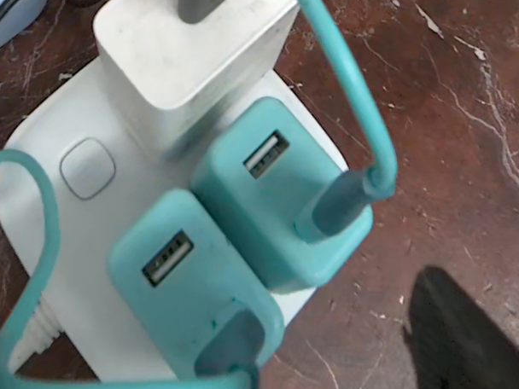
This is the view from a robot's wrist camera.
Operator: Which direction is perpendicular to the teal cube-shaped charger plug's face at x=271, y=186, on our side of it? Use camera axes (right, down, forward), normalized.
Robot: [0.15, -0.17, -0.97]
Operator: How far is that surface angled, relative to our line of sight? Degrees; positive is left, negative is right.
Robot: -10
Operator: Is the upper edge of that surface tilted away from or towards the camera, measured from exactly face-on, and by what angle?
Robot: away by 11°
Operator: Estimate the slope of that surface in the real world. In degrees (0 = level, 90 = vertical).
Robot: 4°
